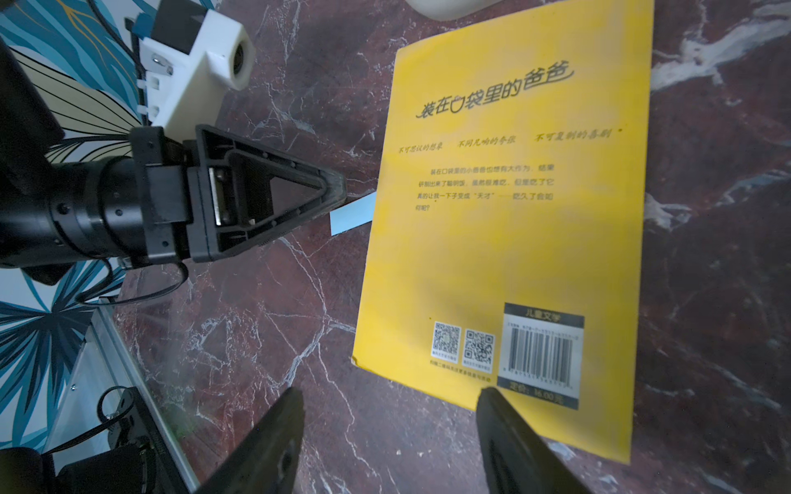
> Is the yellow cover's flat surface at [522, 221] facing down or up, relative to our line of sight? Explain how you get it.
Normal (right, down, forward): (-0.44, -0.15, -0.88)
Result: Up
